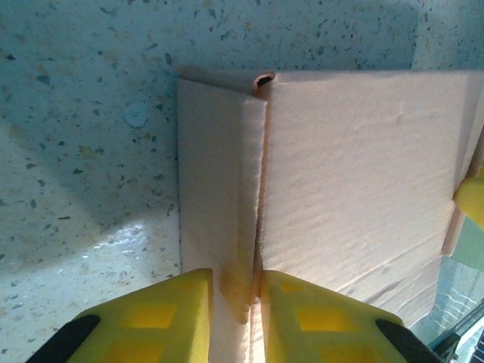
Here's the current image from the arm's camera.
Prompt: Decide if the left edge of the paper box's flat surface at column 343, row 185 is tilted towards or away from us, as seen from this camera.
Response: Towards.

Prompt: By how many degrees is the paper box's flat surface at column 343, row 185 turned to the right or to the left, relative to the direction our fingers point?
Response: Right by 35°.

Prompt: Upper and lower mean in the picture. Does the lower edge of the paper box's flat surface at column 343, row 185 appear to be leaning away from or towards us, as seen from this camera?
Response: Away.

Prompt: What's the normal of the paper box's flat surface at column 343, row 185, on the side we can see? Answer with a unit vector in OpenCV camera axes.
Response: (0.58, 0.32, -0.75)

